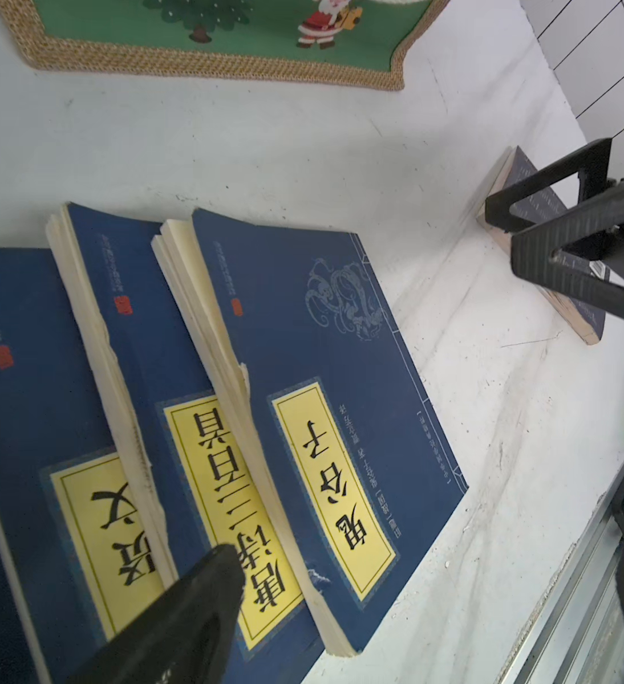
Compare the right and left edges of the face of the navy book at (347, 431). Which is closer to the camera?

the left edge

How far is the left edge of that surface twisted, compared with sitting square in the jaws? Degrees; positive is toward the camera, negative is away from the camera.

50

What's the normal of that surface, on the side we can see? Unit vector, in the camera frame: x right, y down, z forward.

(0.58, -0.35, -0.73)

